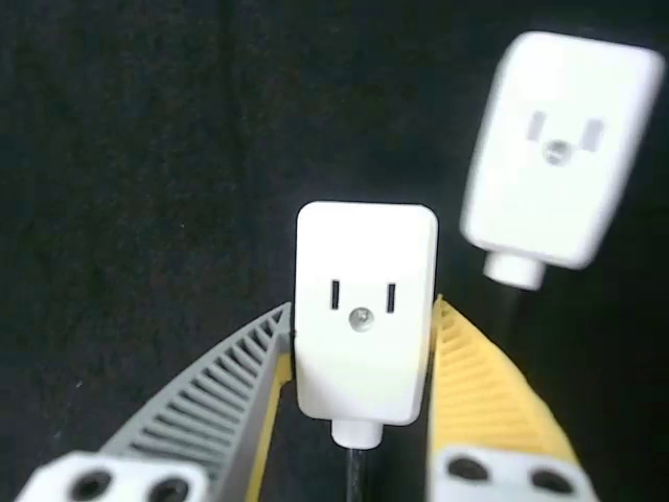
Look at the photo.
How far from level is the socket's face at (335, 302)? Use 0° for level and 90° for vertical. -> 5°
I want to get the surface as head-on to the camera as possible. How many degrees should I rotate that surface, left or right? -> turn it right by 7°
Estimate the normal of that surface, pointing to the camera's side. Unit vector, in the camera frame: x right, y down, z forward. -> [-0.12, 0.04, -0.99]
